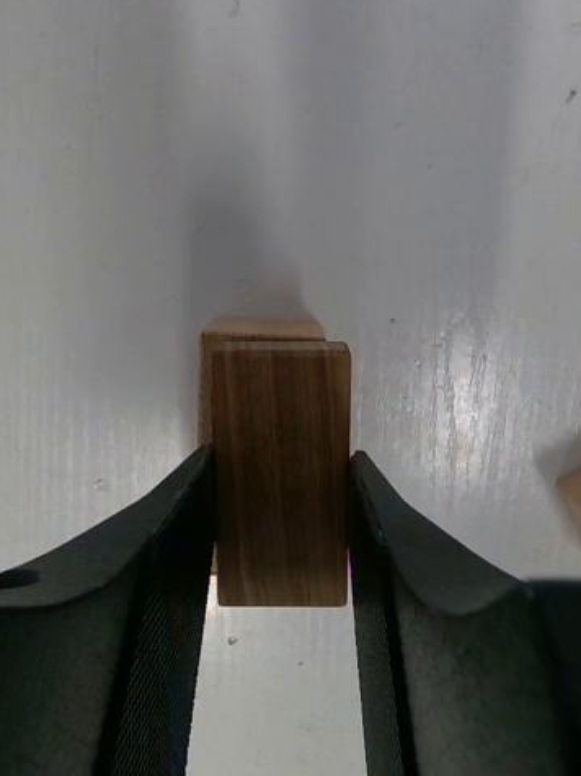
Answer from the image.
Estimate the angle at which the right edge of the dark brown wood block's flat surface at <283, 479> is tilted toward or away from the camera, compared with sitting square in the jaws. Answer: away by 1°
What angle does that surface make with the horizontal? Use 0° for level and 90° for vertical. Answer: 3°
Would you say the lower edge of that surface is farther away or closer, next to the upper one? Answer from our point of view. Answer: farther away
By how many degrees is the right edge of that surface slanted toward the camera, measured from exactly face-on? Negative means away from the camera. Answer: 2
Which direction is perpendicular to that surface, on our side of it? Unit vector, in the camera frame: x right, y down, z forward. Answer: [-0.02, 0.18, -0.98]
